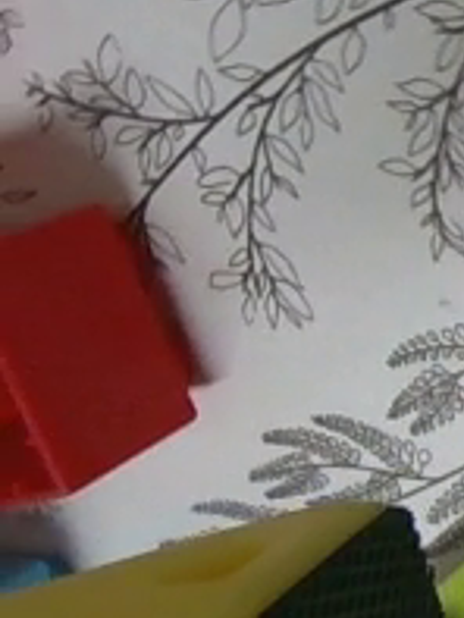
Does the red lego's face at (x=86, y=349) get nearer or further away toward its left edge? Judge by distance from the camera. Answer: nearer
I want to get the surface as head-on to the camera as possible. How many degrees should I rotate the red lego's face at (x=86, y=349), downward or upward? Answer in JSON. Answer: {"turn": "down", "degrees": 14}
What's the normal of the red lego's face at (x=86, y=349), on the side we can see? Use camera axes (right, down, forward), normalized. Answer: [0.64, -0.21, -0.74]
